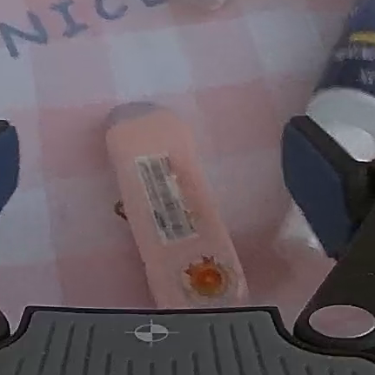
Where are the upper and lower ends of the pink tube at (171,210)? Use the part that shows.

(133,101) and (210,318)

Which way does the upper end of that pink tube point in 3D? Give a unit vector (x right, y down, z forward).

(-0.31, -0.85, 0.43)

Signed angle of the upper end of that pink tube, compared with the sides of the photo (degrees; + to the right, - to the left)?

-20

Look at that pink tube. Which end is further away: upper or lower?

upper

